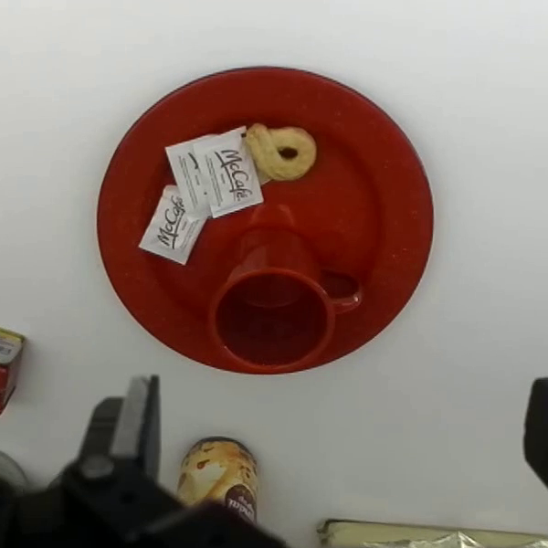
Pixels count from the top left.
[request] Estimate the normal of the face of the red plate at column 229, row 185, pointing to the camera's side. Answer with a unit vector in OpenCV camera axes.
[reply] (-0.03, 0.42, -0.91)
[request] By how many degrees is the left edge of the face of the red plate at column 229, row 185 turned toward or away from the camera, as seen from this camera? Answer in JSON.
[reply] {"direction": "away", "degrees": 5}
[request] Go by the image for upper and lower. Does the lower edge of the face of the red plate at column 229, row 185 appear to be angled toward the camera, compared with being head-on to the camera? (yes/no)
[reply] no
